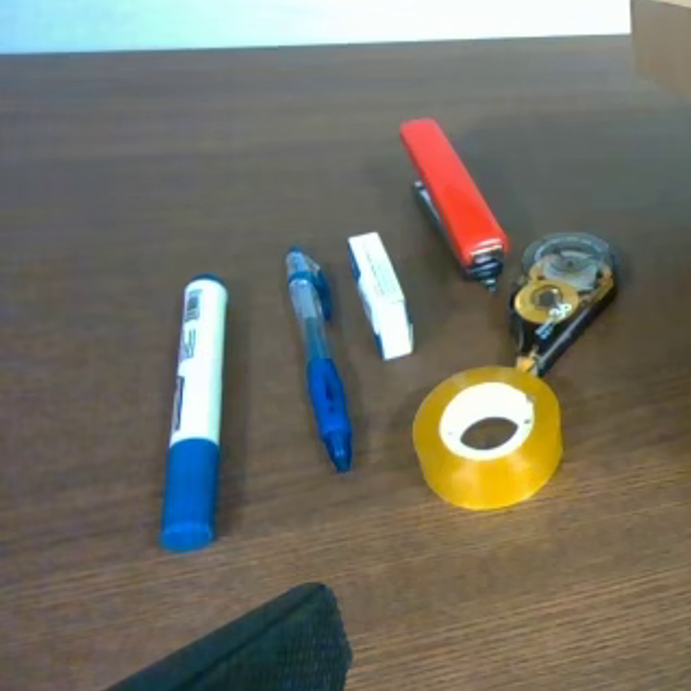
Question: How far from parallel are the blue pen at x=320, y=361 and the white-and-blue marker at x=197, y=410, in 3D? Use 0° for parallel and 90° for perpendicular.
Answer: 5°

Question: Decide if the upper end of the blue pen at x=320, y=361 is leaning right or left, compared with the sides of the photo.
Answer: Left

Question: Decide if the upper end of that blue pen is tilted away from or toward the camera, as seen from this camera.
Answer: Away

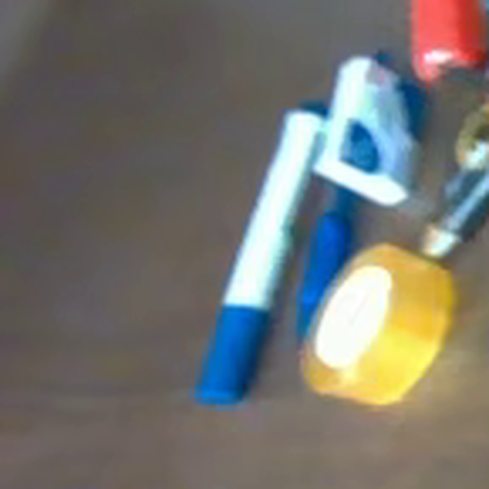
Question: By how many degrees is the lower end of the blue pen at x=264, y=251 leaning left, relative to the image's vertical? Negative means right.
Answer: 17

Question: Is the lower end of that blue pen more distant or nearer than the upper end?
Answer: Nearer

